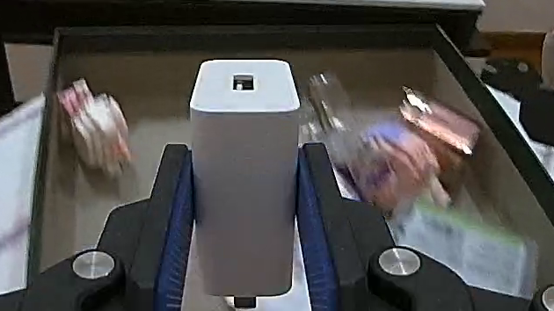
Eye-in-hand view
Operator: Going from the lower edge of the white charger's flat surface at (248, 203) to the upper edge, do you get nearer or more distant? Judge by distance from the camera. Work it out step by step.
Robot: Normal (right, down, forward): x=0.07, y=0.50, z=-0.86
Result: nearer
